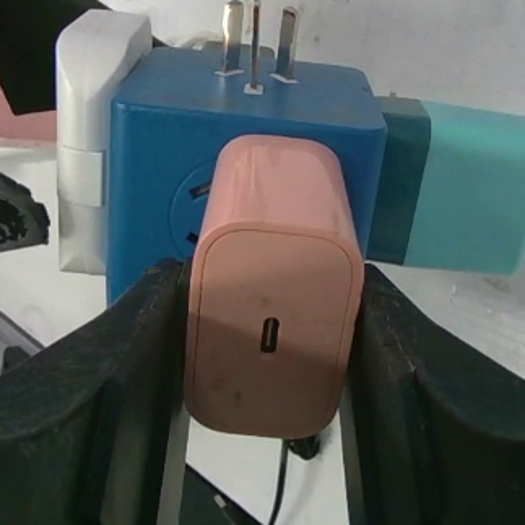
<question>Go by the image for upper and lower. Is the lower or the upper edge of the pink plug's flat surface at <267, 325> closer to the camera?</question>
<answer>Upper</answer>
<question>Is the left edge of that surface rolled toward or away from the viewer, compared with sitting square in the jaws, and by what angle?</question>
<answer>0 degrees</answer>
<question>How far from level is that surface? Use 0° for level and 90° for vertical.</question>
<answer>51 degrees</answer>
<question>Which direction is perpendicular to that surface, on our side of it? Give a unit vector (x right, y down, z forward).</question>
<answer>x=-0.02, y=0.40, z=-0.92</answer>
